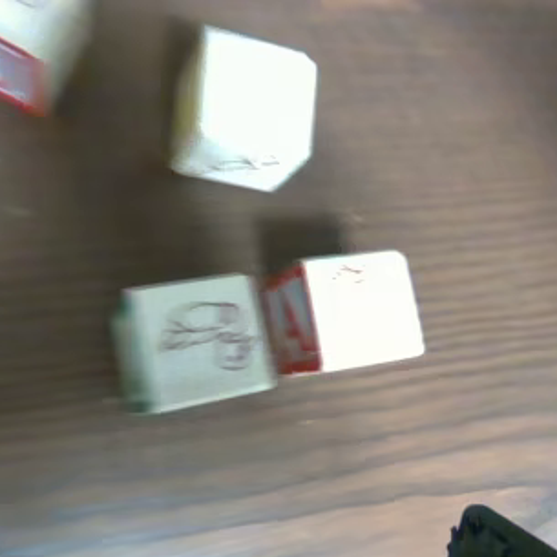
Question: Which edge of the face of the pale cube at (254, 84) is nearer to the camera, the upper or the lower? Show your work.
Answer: Normal (right, down, forward): [0.38, -0.19, -0.91]
Result: the lower edge

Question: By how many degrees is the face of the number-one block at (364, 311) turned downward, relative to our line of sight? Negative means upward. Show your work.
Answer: Normal (right, down, forward): [0.36, -0.20, -0.91]
Result: -9

